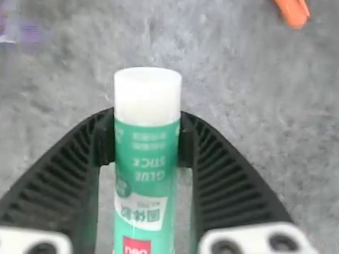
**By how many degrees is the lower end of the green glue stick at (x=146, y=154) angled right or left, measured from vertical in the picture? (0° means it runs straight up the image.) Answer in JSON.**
{"direction": "none", "degrees": 0}

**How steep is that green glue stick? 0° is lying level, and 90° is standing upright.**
2°

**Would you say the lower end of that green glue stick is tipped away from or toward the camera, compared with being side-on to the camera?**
away

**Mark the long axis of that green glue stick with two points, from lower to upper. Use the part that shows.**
(x=145, y=253) and (x=146, y=67)

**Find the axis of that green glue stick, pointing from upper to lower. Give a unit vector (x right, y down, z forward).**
(-0.01, 0.95, 0.30)

